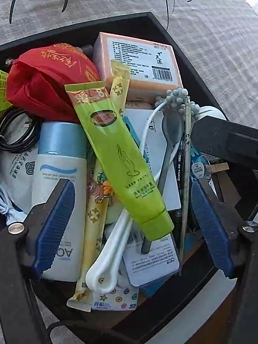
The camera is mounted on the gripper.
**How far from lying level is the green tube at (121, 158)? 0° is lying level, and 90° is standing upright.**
1 degree

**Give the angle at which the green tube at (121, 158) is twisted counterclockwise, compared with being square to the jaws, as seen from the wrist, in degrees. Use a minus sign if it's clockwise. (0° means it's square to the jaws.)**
30

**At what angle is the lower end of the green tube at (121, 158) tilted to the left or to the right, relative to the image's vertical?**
Right by 27 degrees

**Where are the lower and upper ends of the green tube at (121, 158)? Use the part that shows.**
(162, 236) and (82, 77)

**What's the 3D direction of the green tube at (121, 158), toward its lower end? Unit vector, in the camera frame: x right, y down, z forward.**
x=0.45, y=0.89, z=0.02

